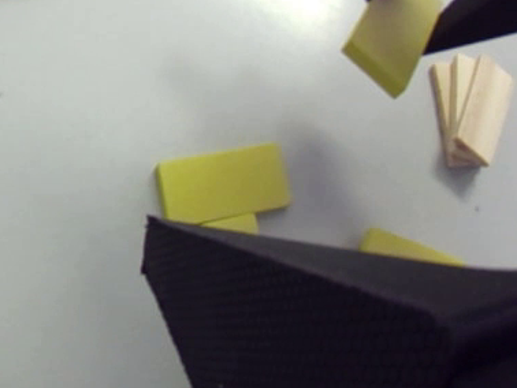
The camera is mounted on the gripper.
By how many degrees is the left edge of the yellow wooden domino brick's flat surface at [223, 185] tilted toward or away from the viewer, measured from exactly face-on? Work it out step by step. Normal (right, down, forward): (0.33, -0.22, -0.92)
Result: toward by 16 degrees
